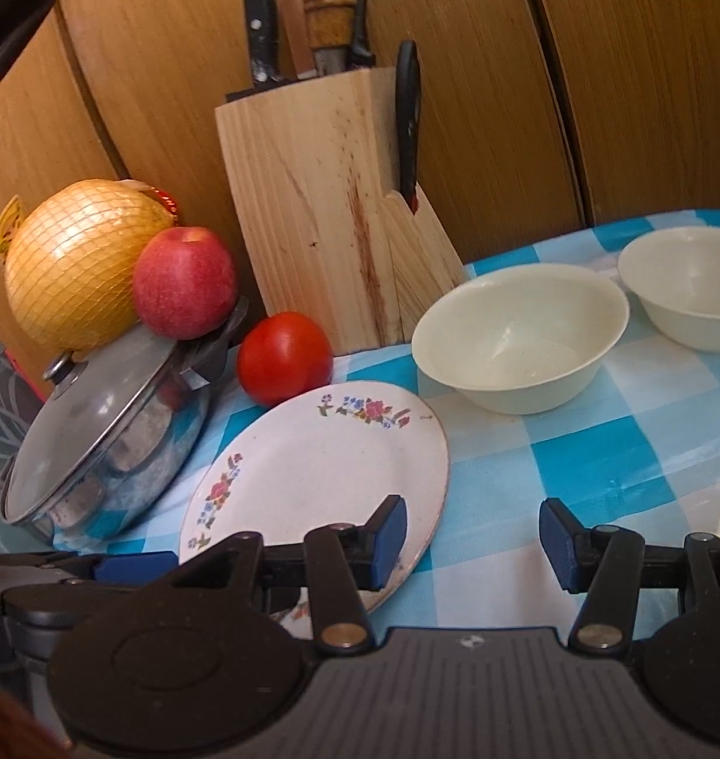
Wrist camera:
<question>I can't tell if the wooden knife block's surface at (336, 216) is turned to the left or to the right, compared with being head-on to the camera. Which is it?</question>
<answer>To the left</answer>
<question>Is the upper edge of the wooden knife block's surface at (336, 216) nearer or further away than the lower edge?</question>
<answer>Nearer</answer>
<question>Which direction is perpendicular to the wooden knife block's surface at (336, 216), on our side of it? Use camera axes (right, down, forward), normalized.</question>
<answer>[-0.26, 0.65, -0.71]</answer>
